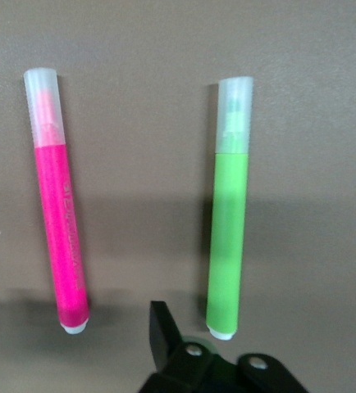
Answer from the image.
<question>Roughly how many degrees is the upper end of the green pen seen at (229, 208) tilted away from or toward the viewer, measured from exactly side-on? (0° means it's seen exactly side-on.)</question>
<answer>10 degrees toward the viewer</answer>
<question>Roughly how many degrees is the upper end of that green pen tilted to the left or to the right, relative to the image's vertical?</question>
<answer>3 degrees to the right</answer>
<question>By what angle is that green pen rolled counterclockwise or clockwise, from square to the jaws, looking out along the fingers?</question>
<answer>1 degree clockwise</answer>
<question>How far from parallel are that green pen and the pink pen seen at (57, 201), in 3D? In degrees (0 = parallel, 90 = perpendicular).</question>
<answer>7 degrees</answer>
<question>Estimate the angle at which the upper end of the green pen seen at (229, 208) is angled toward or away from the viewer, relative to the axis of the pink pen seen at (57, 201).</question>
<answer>4 degrees away from the viewer</answer>
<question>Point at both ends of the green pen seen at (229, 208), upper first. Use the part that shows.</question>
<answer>(236, 77) and (220, 339)</answer>
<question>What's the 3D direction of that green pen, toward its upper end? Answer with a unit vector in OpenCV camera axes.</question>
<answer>x=0.04, y=-0.99, z=-0.13</answer>
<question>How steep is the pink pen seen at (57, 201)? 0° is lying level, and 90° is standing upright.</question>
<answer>0 degrees</answer>
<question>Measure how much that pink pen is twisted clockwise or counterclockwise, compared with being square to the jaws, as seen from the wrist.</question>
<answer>6 degrees counterclockwise</answer>
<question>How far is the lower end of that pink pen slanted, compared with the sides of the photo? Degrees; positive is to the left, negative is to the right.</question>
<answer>-8</answer>
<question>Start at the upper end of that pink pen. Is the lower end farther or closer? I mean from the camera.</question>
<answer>farther</answer>
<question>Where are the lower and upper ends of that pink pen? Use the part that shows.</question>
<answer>(76, 333) and (39, 68)</answer>
